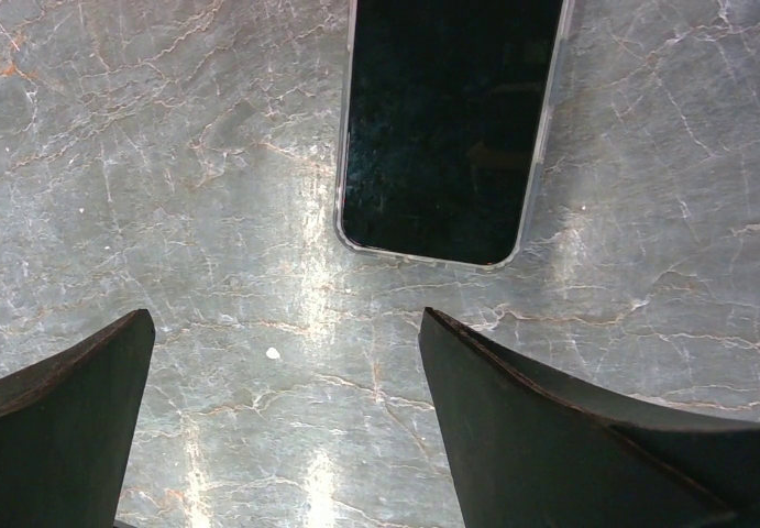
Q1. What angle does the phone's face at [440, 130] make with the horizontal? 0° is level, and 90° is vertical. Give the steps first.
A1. Normal (right, down, forward): [-0.22, 0.24, -0.94]
Up: [-0.21, 0.25, -0.94]
Result: 0°

